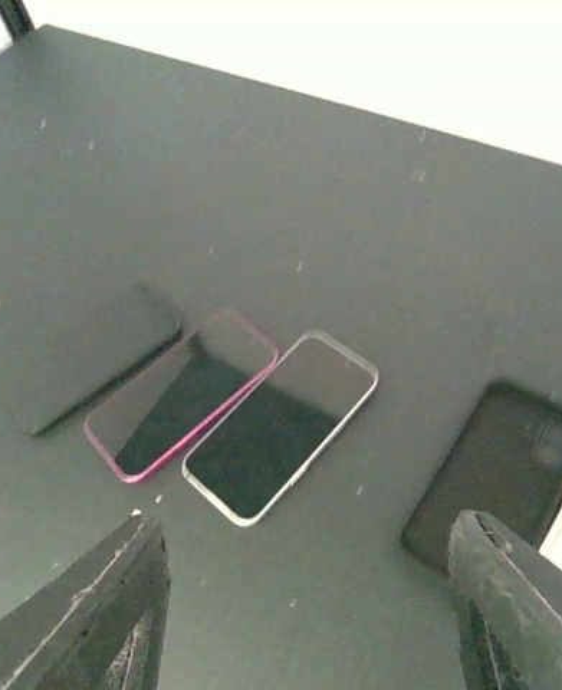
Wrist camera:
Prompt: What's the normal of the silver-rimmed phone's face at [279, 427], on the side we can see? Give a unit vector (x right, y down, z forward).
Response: [-0.13, -0.54, -0.83]

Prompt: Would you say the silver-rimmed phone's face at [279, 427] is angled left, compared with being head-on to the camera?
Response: yes

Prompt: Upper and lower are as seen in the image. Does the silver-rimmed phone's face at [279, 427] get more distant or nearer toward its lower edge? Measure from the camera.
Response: nearer

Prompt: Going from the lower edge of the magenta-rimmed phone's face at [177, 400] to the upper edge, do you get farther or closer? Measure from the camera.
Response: farther

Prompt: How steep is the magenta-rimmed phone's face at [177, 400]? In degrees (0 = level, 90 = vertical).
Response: 1 degree

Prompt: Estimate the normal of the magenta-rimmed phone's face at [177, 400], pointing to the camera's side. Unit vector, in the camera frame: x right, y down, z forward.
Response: [-0.14, -0.55, -0.82]

